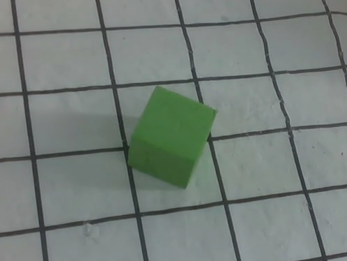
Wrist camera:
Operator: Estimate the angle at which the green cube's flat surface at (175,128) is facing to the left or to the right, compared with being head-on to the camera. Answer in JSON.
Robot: {"direction": "right", "degrees": 8}
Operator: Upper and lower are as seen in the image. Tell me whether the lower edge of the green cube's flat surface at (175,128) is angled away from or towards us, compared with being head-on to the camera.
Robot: Towards
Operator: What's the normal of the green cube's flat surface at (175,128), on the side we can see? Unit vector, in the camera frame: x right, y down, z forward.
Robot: (0.12, -0.45, -0.88)
